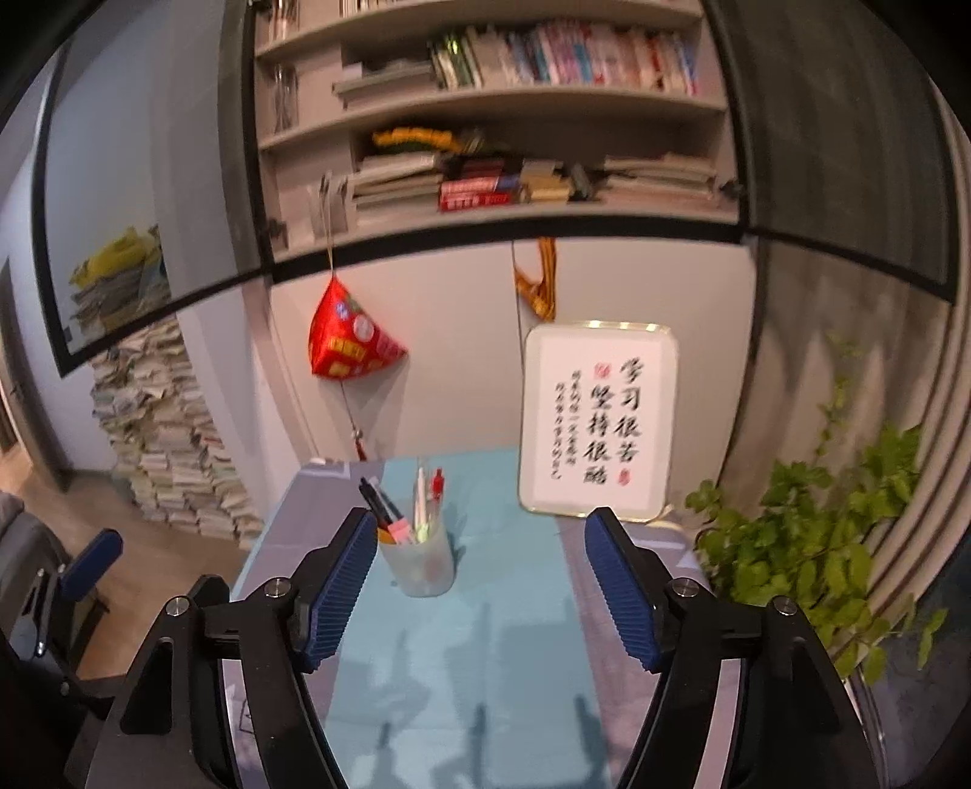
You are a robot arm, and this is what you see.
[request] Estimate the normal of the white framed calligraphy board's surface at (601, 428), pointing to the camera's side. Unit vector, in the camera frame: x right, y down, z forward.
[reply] [-0.32, 0.03, -0.95]
